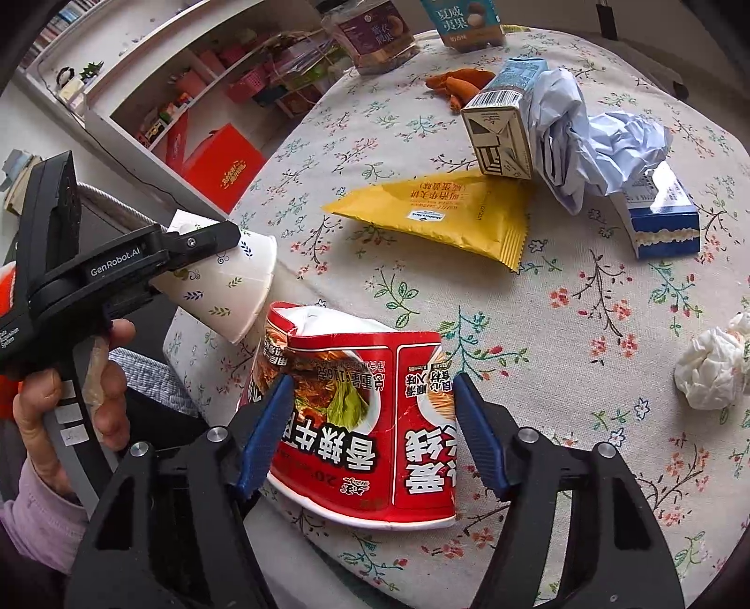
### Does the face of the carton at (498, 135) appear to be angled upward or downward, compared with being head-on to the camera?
Down

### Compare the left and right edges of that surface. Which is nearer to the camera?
Right

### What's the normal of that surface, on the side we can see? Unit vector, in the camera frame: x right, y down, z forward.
[-0.50, 0.84, -0.22]

